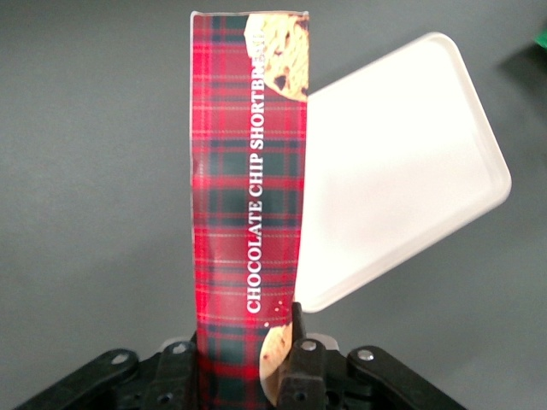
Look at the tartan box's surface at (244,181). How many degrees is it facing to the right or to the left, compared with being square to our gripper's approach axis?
0 degrees.

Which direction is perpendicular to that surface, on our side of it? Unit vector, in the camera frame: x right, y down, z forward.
[-0.01, 0.05, -1.00]

